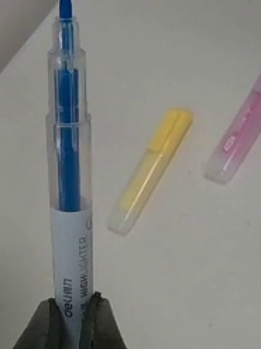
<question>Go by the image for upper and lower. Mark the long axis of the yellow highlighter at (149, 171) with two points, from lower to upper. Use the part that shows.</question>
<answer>(115, 231) and (185, 109)</answer>
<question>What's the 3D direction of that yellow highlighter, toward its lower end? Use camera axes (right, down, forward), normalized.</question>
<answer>[-0.50, 0.86, -0.12]</answer>
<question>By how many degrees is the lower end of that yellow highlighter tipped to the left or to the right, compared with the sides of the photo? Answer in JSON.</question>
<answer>{"direction": "left", "degrees": 30}</answer>
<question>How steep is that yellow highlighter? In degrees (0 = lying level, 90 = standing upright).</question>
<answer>3°</answer>
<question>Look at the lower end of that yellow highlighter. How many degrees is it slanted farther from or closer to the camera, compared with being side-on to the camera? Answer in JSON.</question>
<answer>{"direction": "closer", "degrees": 8}</answer>
